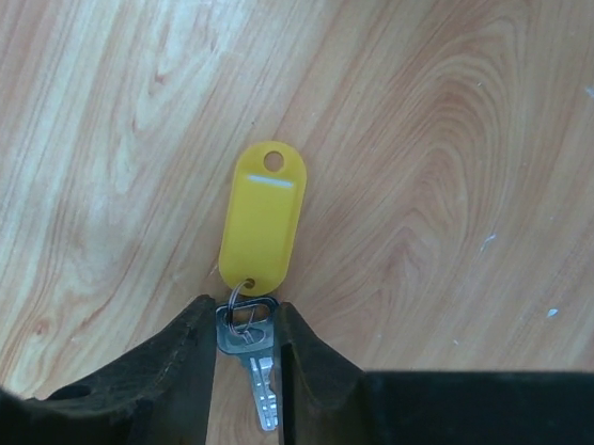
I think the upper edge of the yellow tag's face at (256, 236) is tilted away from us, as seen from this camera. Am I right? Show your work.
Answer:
Normal (right, down, forward): [0.03, 0.23, -0.97]
Result: no
